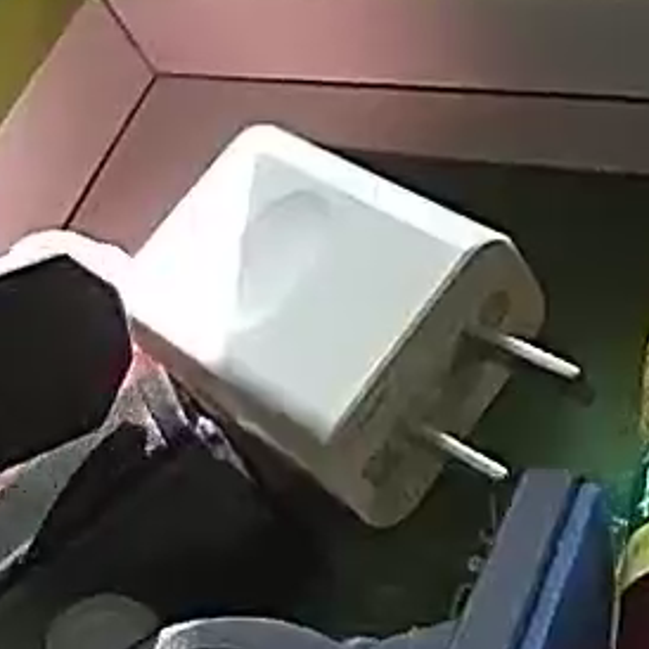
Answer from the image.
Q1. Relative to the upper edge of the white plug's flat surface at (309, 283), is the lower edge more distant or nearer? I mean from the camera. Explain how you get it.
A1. Normal (right, down, forward): [-0.41, -0.53, -0.74]
Result: Nearer

